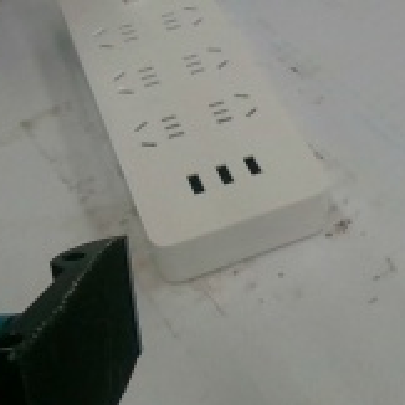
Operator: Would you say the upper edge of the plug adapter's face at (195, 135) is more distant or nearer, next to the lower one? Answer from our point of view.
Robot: more distant
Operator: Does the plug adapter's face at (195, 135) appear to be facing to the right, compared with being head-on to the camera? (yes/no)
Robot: no
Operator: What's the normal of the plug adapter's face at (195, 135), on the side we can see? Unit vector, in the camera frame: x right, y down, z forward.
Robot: x=-0.14, y=-0.65, z=-0.75
